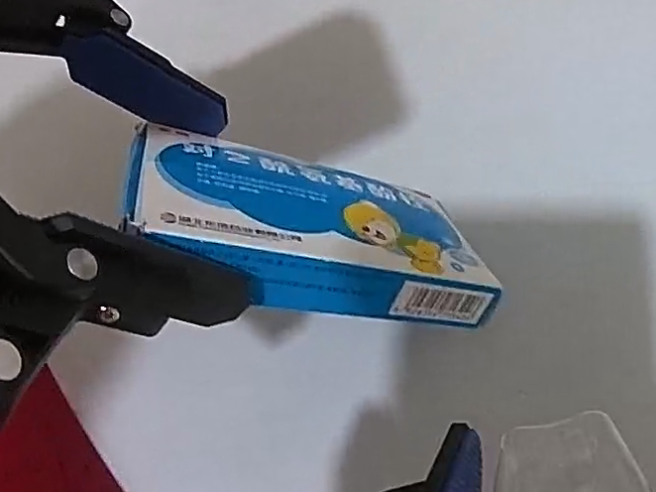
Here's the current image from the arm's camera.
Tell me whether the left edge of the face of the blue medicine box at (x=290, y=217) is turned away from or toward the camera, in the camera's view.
Toward the camera

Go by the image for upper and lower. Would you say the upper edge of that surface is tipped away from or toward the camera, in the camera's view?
Away from the camera

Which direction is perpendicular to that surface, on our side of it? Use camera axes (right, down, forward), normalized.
(0.36, -0.78, -0.51)

